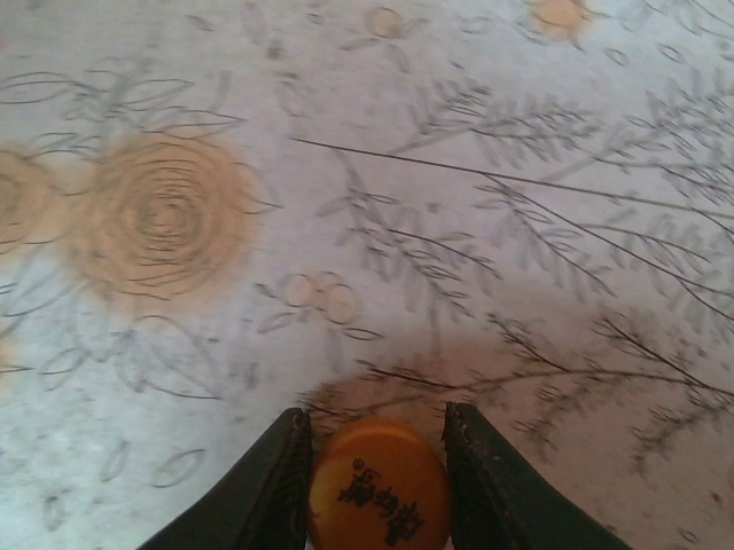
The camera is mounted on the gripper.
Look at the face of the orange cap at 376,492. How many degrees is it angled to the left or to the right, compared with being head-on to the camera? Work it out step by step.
Normal (right, down, forward): [0.01, -0.23, -0.97]
Result: right by 2°
